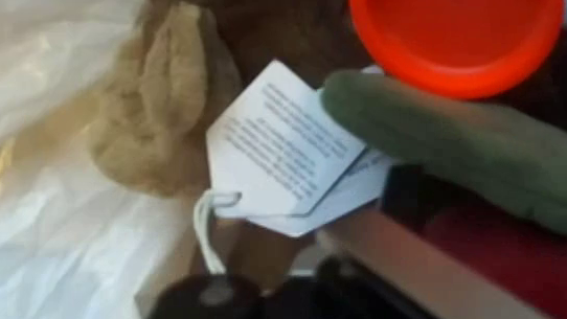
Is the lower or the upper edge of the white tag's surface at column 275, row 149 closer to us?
upper

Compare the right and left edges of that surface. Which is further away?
left

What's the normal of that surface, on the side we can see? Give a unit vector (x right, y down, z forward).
(-0.26, 0.17, -0.95)

